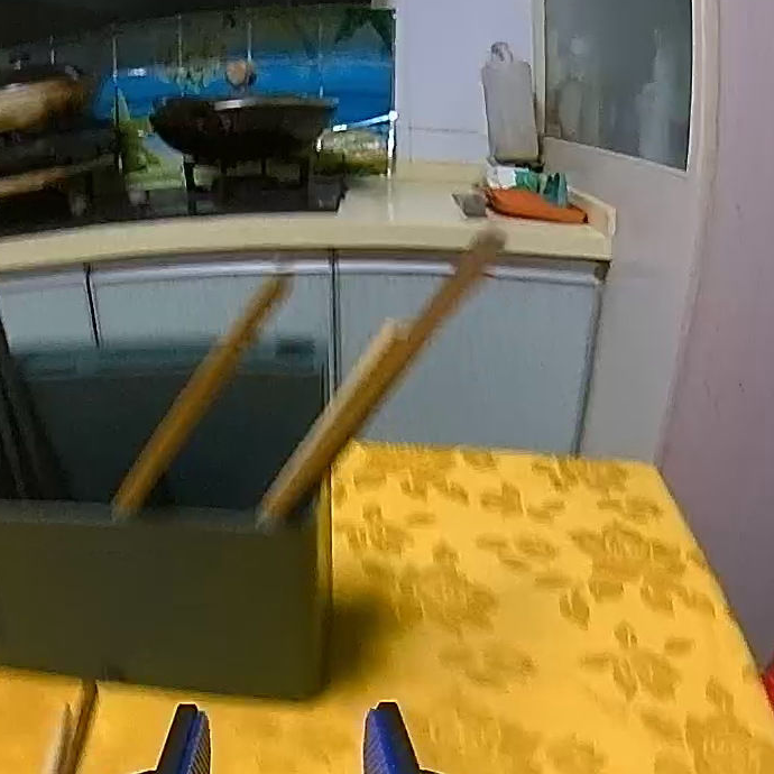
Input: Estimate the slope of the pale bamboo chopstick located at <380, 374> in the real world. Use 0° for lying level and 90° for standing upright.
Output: 47°
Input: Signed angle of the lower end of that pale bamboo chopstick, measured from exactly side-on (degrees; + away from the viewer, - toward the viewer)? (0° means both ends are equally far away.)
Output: 3
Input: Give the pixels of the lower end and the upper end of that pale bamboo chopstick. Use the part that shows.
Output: <257, 518> and <504, 233>
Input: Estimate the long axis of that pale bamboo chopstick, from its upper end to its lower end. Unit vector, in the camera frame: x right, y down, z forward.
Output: [-0.65, 0.75, 0.06]
